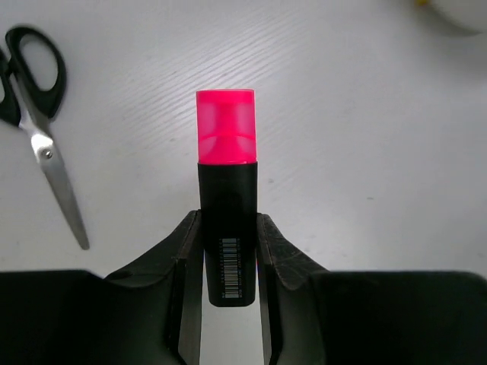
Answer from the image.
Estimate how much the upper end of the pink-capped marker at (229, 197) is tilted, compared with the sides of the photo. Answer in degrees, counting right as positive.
-1

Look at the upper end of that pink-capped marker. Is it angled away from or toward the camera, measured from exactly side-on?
Toward the camera

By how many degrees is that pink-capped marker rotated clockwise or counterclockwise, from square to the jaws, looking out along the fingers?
0°

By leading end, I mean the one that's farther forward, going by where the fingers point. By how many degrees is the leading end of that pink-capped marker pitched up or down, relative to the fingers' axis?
48° up

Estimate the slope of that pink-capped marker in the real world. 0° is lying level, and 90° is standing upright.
9°

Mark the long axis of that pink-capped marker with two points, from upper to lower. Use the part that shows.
(227, 89) and (231, 306)

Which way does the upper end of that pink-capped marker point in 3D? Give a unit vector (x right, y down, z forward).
x=-0.01, y=-0.99, z=-0.14

